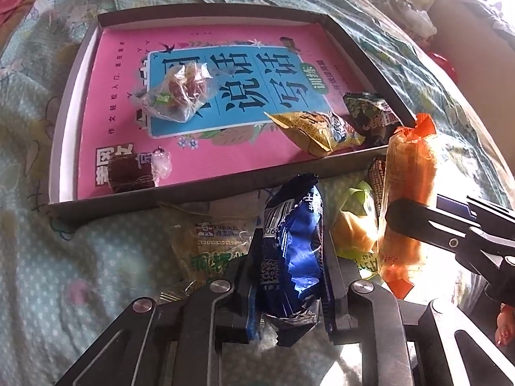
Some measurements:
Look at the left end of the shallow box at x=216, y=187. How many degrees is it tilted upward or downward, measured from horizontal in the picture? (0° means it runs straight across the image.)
11° down
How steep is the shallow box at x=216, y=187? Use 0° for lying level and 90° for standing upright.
1°
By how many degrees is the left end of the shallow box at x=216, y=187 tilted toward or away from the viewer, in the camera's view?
15° toward
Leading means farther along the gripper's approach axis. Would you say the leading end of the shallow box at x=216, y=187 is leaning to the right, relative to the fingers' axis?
yes
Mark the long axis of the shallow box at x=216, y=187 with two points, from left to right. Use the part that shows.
x=49, y=218 and x=386, y=154
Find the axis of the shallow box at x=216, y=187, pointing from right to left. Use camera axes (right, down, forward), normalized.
(-0.93, 0.20, -0.31)
